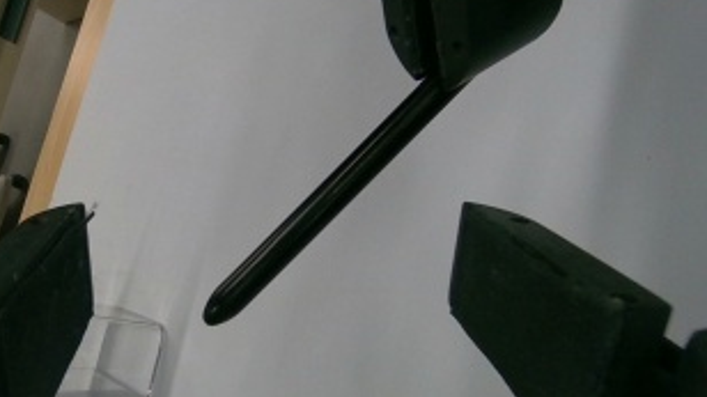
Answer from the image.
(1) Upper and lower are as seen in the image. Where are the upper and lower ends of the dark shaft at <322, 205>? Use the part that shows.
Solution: <449, 78> and <206, 321>
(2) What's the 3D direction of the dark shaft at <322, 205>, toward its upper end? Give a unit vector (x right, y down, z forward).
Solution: (0.69, -0.71, 0.15)
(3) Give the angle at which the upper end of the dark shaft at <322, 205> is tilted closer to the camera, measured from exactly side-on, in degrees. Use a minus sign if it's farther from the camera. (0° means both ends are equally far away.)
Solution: -6
